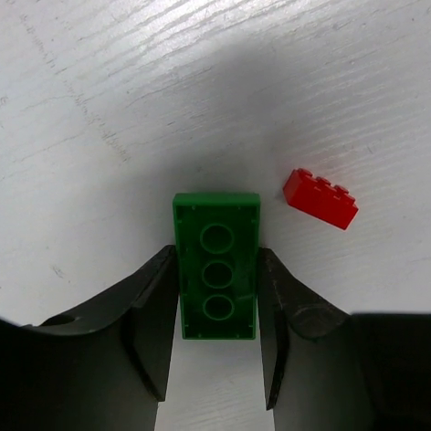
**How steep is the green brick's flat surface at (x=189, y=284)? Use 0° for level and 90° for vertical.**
3 degrees

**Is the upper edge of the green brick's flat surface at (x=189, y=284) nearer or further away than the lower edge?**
nearer

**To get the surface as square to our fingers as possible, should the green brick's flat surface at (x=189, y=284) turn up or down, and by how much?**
turn it down by 29 degrees

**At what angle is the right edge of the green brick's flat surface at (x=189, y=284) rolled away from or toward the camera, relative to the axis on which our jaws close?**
0 degrees

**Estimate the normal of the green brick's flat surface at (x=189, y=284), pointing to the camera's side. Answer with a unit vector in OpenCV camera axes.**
(-0.05, 0.37, -0.93)

